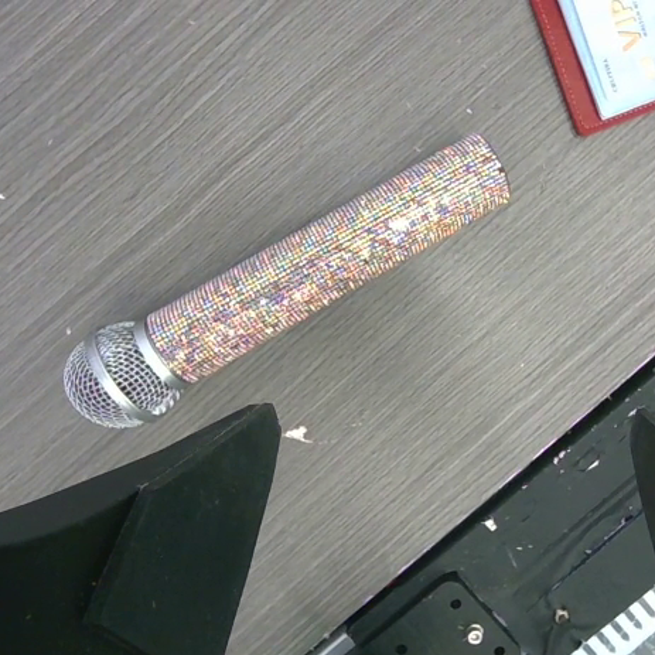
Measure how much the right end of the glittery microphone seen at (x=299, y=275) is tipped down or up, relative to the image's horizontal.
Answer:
30 degrees up
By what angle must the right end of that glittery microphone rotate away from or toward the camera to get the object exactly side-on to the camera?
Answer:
turn it 6 degrees away from the camera
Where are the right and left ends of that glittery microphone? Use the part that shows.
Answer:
(x=499, y=160) and (x=74, y=406)
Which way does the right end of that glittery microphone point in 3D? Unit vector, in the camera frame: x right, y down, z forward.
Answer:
[0.85, -0.51, -0.09]
